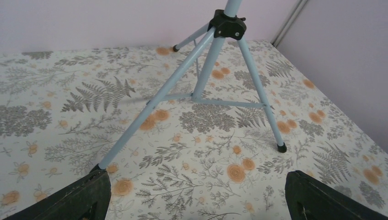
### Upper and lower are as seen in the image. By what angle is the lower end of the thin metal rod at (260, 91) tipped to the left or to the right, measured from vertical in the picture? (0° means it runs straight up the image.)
To the right by 21 degrees.

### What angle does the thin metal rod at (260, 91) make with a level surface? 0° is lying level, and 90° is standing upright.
45 degrees.

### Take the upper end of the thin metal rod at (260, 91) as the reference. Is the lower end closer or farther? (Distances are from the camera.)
Farther.

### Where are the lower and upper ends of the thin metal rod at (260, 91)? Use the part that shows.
(281, 145) and (240, 37)

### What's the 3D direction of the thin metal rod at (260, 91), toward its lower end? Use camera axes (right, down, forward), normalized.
(0.46, 0.72, 0.52)

